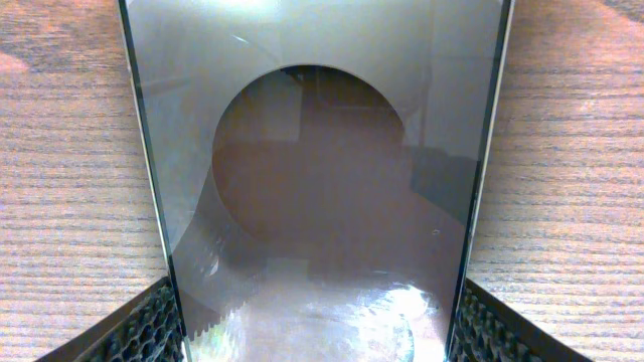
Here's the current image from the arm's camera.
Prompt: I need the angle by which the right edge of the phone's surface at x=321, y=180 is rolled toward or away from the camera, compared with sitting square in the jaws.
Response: 2° toward the camera

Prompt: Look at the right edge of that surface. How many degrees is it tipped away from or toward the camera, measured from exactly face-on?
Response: 3° toward the camera

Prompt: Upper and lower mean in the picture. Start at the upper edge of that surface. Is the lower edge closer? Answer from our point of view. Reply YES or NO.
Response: NO

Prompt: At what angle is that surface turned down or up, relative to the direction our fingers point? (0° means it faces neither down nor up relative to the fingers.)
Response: 6° up

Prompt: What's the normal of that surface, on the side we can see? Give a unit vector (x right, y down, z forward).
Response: x=-0.05, y=0.34, z=-0.94

